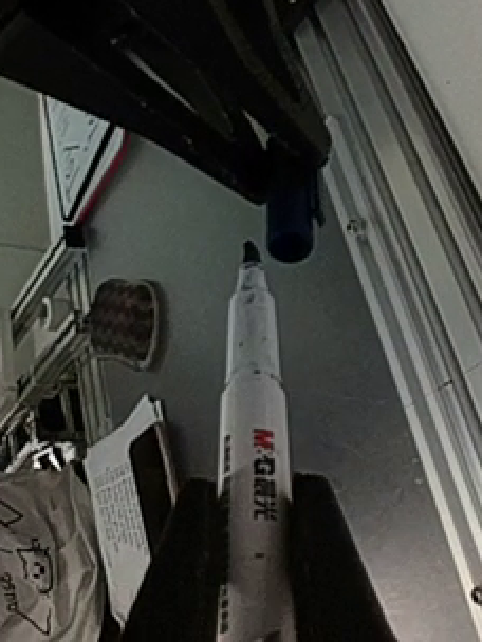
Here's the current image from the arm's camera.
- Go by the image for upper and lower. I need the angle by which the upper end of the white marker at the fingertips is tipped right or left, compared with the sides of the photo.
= Left by 1°.
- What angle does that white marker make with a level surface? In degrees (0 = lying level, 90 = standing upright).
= 22°.
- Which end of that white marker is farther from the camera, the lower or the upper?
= Upper.
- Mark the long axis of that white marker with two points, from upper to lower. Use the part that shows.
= (249, 243) and (259, 641)
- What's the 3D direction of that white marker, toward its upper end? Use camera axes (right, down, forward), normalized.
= [0.00, -0.70, 0.71]
